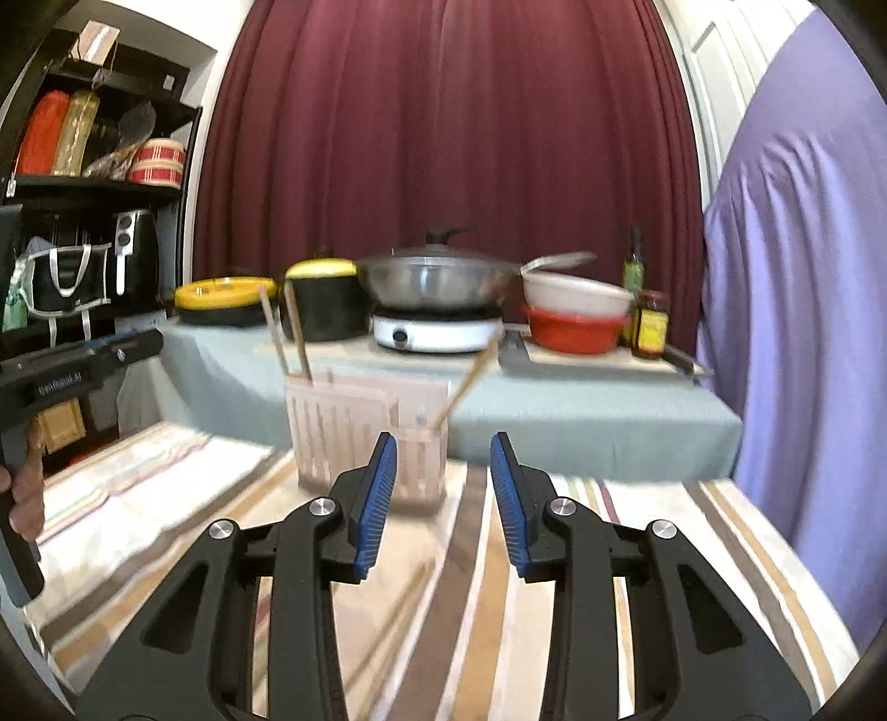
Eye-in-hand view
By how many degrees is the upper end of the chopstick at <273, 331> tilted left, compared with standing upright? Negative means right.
14

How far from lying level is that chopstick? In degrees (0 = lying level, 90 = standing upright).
73°

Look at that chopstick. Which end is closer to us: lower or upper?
The upper end

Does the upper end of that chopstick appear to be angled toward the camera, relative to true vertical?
Yes

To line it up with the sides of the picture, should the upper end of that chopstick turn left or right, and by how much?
Turn it right by 17°

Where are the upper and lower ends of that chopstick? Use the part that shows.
<260, 285> and <288, 376>

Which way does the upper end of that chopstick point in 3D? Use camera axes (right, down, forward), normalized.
x=-0.09, y=-0.87, z=-0.48

